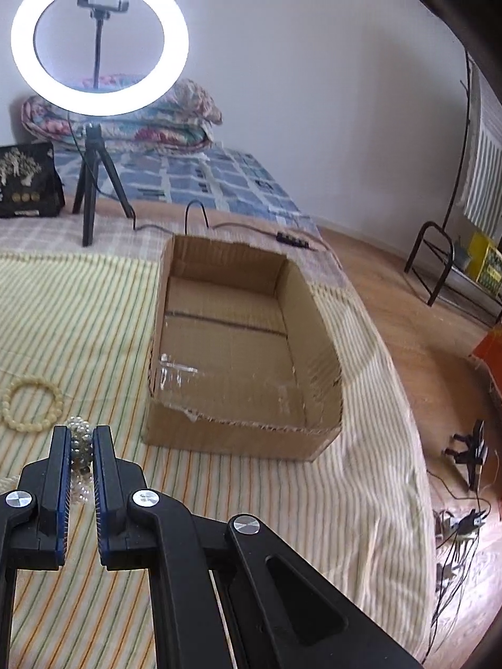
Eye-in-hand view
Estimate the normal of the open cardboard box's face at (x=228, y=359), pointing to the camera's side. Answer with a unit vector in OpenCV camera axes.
(0.30, -0.73, -0.62)
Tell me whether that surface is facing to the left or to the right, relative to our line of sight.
Right
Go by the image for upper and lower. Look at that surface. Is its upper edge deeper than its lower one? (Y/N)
Y
